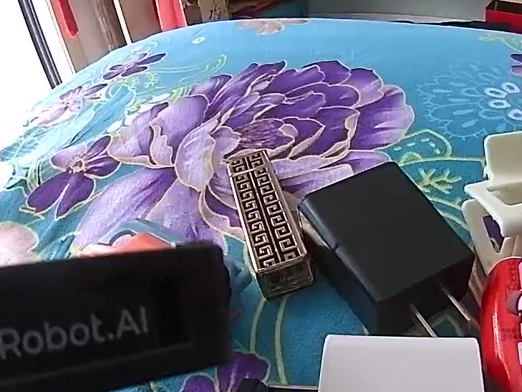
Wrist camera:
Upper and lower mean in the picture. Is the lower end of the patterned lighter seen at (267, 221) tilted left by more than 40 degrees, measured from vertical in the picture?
Nope

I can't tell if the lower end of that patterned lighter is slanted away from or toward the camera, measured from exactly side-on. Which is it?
Toward

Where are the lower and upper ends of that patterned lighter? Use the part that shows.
(290, 292) and (245, 150)

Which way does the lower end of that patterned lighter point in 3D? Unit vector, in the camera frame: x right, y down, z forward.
[0.19, 0.58, -0.79]

